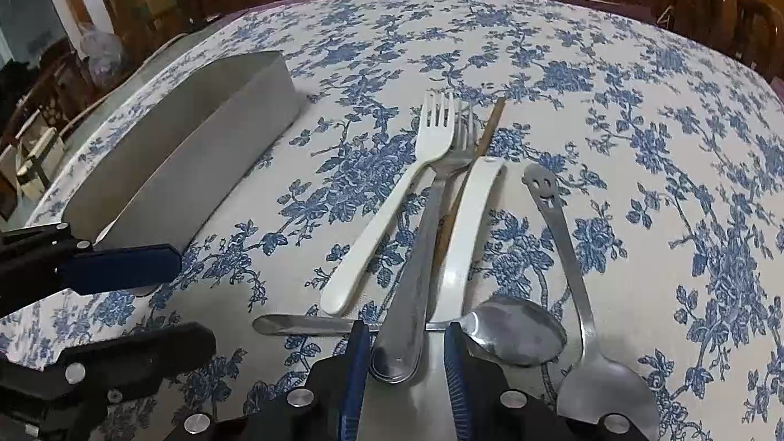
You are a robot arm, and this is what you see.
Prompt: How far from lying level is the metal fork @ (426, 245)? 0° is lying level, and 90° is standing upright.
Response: 6°

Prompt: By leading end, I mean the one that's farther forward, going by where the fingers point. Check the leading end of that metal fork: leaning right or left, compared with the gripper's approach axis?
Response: right

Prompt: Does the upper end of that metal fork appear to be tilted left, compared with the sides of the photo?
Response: no

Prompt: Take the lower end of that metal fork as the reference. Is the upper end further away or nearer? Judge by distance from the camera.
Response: further away

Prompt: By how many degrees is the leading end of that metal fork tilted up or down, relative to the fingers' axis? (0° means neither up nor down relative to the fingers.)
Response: 37° up

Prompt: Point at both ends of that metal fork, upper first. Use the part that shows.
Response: (468, 108) and (383, 381)

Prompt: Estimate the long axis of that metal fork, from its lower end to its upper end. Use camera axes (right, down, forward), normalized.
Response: x=0.29, y=-0.70, z=0.65

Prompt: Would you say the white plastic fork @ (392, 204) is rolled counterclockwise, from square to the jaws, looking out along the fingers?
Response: no

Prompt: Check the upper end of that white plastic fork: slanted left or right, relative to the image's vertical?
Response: right

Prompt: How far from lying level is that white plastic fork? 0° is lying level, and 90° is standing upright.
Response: 2°

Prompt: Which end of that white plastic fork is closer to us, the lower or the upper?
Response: lower

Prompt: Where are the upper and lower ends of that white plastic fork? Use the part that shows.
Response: (460, 97) and (326, 312)

